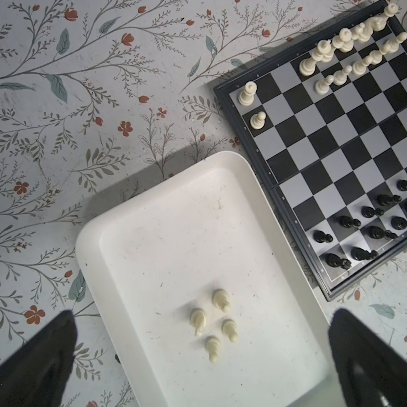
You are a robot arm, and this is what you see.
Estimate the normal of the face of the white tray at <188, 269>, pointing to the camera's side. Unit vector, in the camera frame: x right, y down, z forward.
x=0.06, y=-0.04, z=-1.00
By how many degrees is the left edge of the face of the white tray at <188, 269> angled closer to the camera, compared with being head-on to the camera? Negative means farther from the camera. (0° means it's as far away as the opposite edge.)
1
